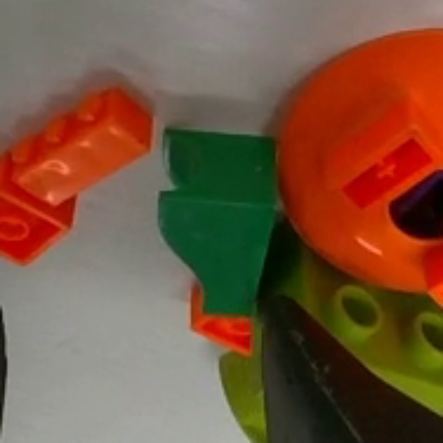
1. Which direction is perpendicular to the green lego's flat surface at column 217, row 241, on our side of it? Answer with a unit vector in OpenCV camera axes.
x=0.00, y=0.78, z=-0.63
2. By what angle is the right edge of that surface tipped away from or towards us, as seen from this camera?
0 degrees
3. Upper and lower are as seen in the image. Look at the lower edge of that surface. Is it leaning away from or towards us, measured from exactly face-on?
Away
